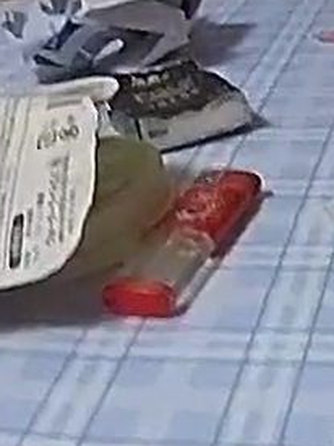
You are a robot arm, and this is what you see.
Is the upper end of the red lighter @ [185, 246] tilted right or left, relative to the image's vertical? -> right
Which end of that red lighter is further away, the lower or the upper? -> the upper end
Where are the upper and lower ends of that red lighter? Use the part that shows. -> [249, 167] and [122, 325]
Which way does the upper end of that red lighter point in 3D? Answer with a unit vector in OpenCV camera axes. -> (0.44, -0.50, 0.74)
